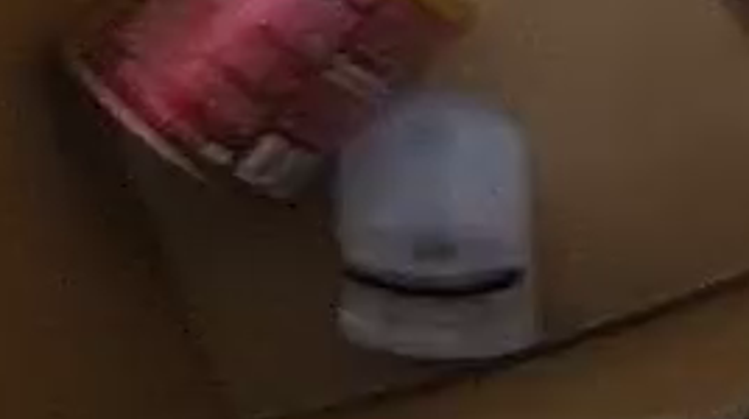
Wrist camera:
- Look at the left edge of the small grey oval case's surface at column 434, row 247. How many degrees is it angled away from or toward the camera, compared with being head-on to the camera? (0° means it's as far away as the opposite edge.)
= Away from the camera by 7 degrees.
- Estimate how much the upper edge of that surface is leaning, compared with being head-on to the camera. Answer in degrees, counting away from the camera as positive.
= 2
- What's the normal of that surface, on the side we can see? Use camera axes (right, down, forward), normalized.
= [-0.15, -0.06, -0.99]
